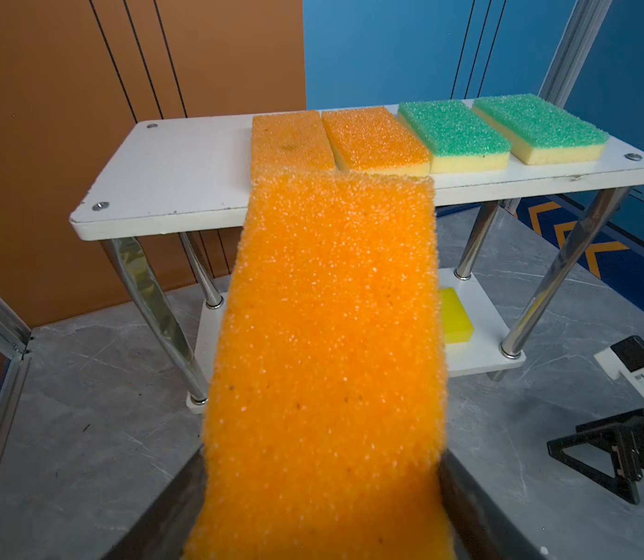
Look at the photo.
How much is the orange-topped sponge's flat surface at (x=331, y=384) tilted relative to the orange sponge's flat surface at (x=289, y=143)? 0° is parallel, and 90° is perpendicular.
21°
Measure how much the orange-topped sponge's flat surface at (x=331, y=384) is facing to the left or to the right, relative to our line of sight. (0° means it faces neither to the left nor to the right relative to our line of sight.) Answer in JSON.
{"direction": "right", "degrees": 1}
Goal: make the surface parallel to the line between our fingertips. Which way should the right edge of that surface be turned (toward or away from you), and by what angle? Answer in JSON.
{"turn": "away", "degrees": 1}
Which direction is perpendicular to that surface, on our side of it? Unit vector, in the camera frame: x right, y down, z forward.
x=0.00, y=-0.41, z=-0.91
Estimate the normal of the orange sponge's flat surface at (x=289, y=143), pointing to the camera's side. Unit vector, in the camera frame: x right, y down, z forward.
x=-0.06, y=-0.70, z=-0.71
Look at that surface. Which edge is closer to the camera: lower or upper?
the lower edge
